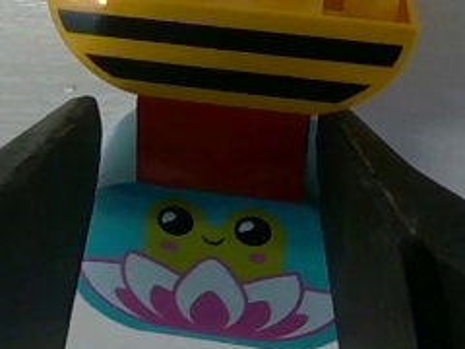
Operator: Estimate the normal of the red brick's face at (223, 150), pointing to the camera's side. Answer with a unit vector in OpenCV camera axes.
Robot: x=-0.16, y=0.51, z=-0.85
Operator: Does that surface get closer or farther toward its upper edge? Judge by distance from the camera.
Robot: closer
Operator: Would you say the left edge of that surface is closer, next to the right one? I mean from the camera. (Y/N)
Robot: N
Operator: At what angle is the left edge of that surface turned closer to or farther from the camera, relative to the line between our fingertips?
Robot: farther from the camera by 8 degrees
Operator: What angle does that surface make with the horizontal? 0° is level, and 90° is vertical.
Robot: 4 degrees
